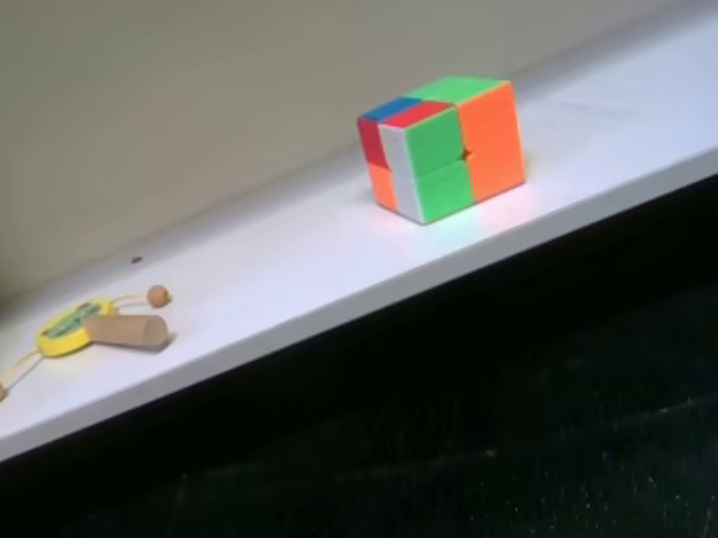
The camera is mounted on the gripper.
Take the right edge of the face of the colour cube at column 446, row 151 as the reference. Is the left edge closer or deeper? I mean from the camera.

closer

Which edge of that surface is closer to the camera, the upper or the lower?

the upper edge

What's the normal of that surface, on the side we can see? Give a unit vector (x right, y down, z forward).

x=0.38, y=0.34, z=-0.86

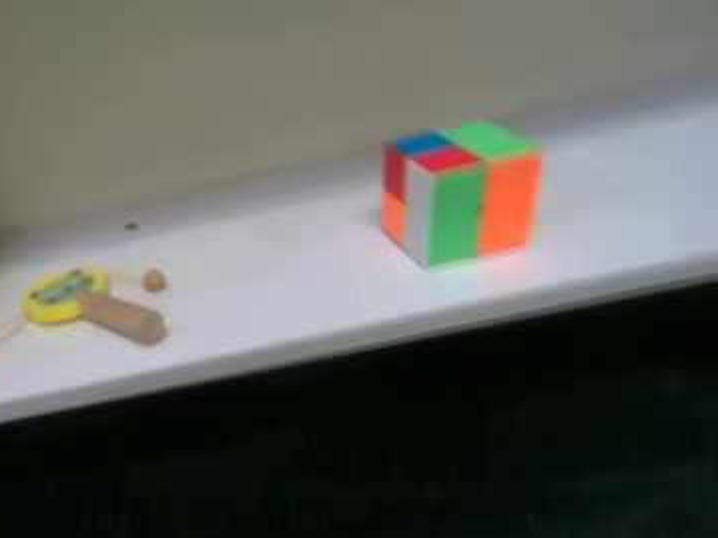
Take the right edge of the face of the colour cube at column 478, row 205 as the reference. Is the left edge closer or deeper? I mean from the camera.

closer

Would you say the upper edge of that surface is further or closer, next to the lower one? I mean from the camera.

closer

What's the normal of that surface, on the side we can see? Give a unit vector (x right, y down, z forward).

x=0.36, y=0.48, z=-0.80

